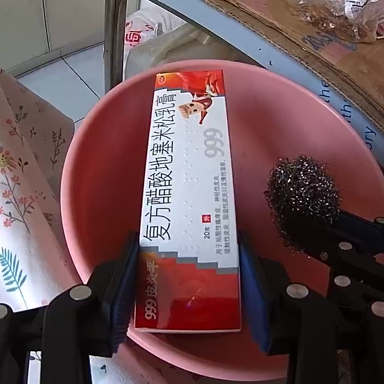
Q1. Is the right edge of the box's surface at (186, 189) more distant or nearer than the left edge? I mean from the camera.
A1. Nearer

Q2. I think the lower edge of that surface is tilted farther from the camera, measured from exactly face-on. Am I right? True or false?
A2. False

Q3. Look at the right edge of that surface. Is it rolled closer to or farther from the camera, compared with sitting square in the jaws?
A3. Closer to the camera

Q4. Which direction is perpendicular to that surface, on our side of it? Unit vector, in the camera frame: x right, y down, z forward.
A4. [-0.12, -0.42, -0.90]

